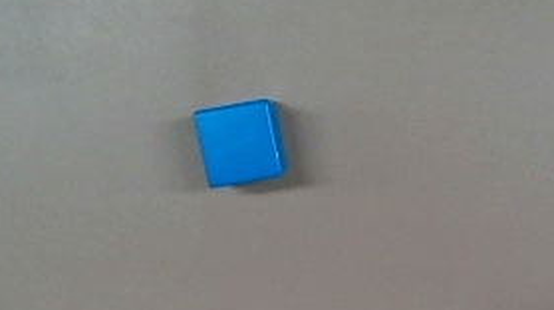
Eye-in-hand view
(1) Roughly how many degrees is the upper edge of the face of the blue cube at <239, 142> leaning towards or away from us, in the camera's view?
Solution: Towards by 5 deg
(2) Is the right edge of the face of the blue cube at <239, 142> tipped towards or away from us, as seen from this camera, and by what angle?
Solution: Towards by 8 deg
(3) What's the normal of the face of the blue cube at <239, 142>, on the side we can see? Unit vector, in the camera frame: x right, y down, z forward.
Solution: [-0.10, 0.10, -0.99]
